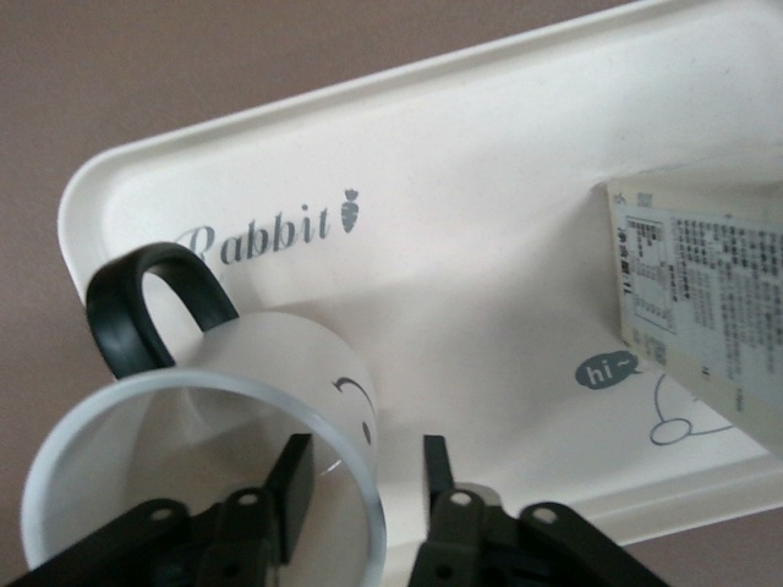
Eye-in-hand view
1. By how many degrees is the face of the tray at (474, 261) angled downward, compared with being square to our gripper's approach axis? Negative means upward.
7
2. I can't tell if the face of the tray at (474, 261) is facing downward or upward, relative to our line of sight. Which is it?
down
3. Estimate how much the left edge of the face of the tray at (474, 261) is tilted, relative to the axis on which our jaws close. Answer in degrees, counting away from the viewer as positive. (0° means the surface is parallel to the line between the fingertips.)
-1
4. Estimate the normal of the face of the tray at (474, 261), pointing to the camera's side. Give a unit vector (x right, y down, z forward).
x=0.01, y=0.21, z=-0.98
